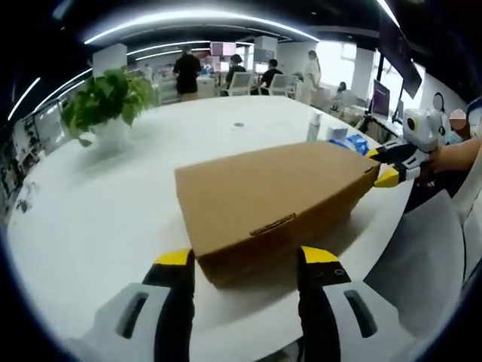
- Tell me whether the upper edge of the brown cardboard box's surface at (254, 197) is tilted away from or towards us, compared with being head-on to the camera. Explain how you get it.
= Normal (right, down, forward): [-0.09, -0.85, -0.52]
Result: away from us
